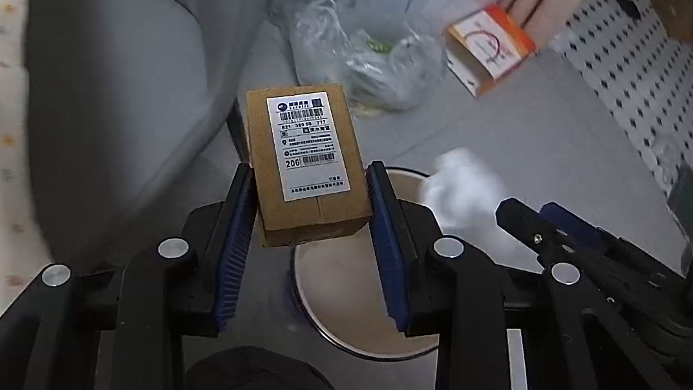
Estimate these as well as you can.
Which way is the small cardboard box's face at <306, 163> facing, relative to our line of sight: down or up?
up

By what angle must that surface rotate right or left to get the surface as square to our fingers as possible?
turn it 3° left

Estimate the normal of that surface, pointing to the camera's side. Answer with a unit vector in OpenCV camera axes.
[0.14, -0.22, -0.97]

